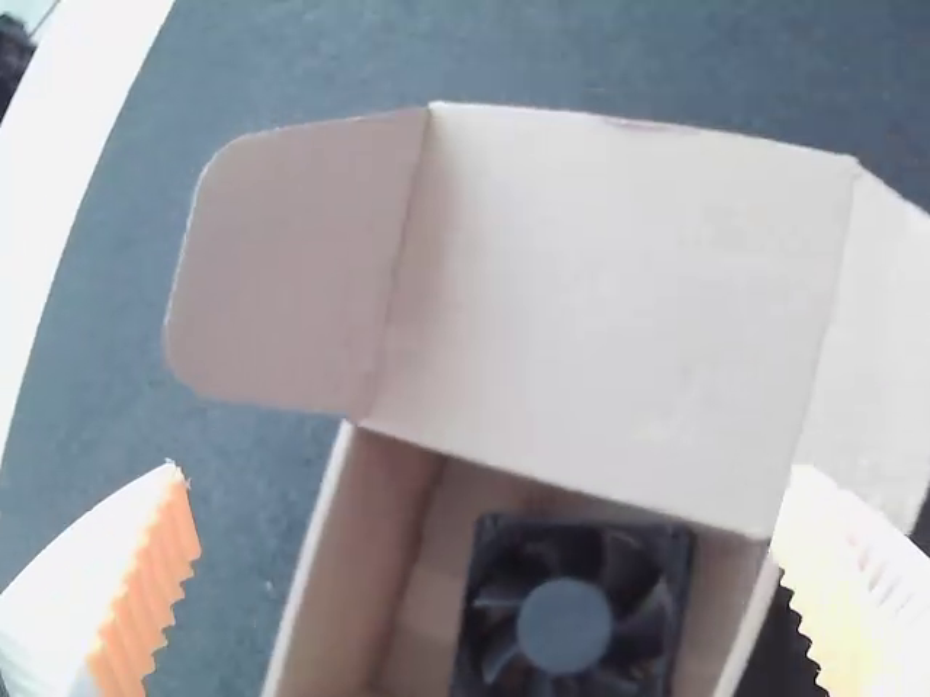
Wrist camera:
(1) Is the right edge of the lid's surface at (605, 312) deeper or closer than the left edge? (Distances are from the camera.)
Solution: closer
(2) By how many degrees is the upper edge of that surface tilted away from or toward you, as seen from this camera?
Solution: away by 7°
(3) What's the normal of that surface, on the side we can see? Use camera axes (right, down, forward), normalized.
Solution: x=-0.40, y=-0.07, z=-0.91
